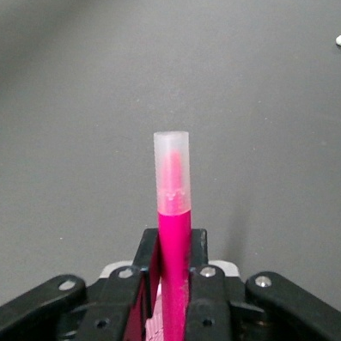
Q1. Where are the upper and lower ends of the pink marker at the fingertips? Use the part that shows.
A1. (173, 131) and (177, 340)

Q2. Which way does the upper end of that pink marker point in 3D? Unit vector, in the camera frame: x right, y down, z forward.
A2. x=-0.02, y=-0.99, z=-0.15

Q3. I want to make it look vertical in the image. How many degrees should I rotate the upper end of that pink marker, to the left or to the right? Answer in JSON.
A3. {"turn": "right", "degrees": 1}

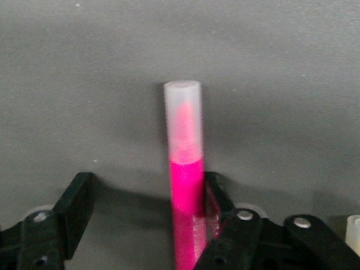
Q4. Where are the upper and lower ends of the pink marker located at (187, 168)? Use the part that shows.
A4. (183, 81) and (190, 269)

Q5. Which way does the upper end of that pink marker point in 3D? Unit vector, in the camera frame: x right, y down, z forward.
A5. x=-0.04, y=-0.92, z=-0.39

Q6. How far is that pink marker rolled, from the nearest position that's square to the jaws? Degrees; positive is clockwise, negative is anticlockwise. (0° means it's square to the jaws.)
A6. -2

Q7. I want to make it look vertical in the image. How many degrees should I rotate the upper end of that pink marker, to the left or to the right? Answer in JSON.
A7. {"turn": "right", "degrees": 2}

